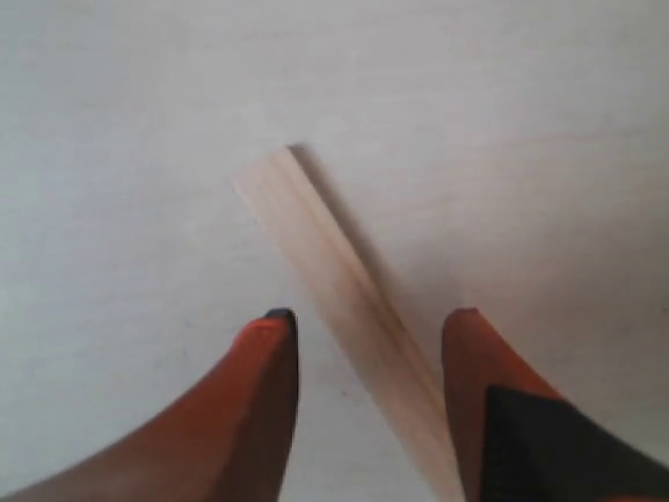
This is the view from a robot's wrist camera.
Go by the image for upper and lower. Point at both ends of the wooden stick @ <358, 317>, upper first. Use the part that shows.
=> <264, 159> and <465, 496>
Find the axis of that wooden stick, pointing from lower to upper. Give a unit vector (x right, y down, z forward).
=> (-0.51, -0.86, -0.02)
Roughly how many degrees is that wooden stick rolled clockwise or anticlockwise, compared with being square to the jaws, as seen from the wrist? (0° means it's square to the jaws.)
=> anticlockwise by 33°
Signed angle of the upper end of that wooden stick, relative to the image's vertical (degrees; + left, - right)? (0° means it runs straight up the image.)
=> 31
